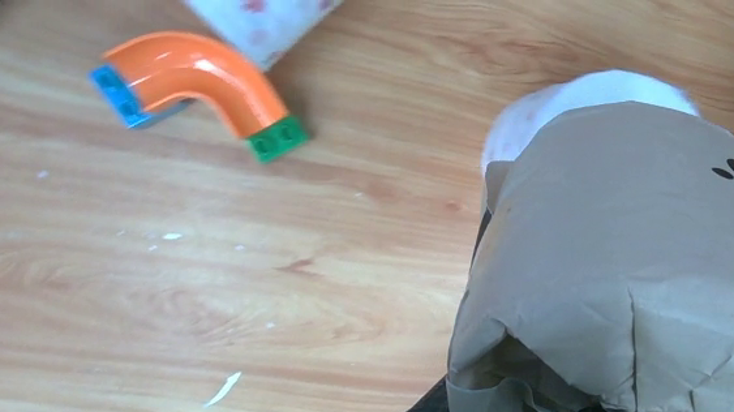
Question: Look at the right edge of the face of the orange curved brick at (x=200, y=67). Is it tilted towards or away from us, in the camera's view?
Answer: Towards us

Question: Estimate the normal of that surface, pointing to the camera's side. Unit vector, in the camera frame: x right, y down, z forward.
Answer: x=-0.08, y=0.28, z=-0.96

